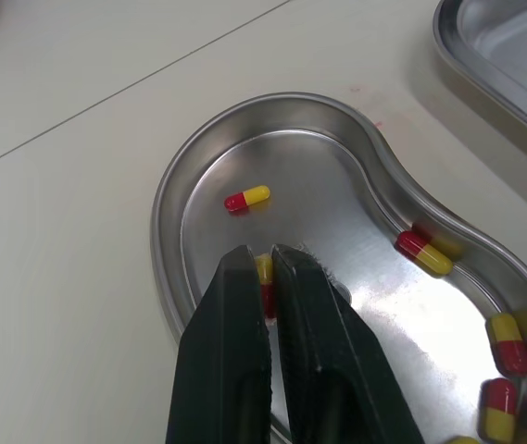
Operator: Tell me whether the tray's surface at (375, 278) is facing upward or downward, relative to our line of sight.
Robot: up
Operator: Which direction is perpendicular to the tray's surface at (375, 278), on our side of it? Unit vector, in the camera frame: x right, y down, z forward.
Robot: x=-0.20, y=-0.41, z=-0.89
